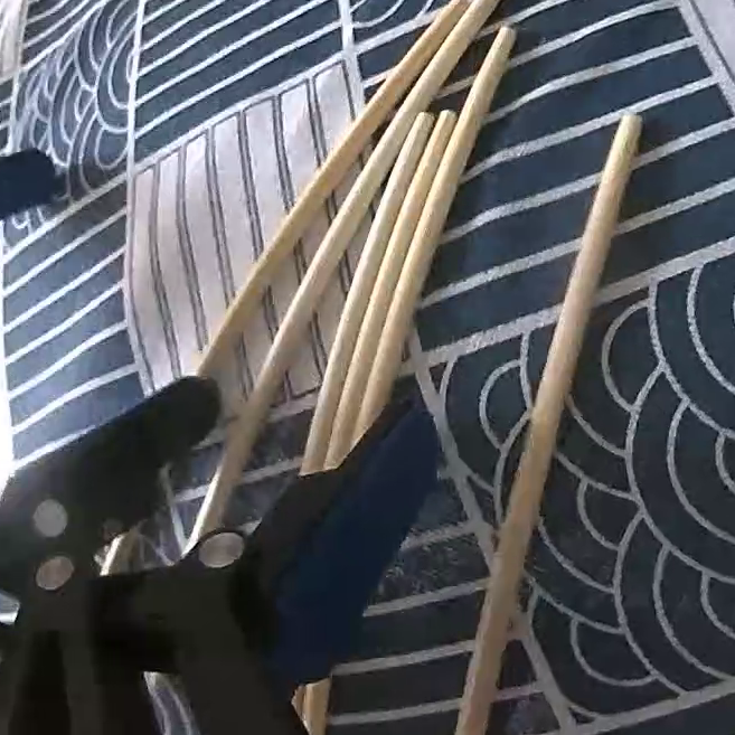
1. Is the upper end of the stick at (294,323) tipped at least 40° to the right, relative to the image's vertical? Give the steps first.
Ends: upper (416,106); lower (200,550)
Result: no
